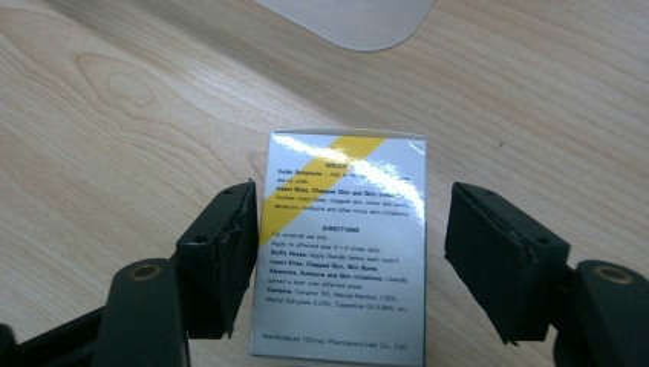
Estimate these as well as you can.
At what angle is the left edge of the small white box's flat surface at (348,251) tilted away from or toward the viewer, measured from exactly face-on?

0 deg.

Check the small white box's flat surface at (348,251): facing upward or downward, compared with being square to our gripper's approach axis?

Up.

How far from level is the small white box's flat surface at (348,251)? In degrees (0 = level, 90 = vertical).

3 deg.

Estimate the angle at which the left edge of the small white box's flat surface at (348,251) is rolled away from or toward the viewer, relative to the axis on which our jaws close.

Away by 4 deg.

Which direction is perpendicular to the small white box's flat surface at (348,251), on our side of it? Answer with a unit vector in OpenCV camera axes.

x=-0.06, y=-0.23, z=-0.97

